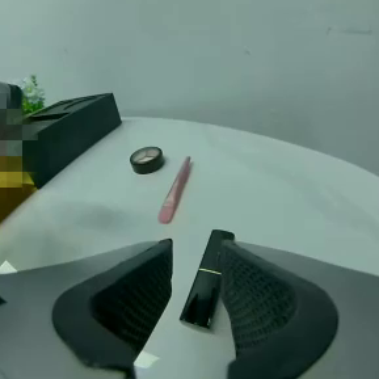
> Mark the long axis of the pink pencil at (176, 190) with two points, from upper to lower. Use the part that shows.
(190, 157) and (161, 224)
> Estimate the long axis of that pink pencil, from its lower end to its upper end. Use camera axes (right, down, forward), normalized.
[0.26, -0.71, 0.66]
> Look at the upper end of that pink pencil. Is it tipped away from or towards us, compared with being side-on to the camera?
away from us
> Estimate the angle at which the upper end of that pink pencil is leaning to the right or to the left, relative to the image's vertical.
to the right by 23 degrees
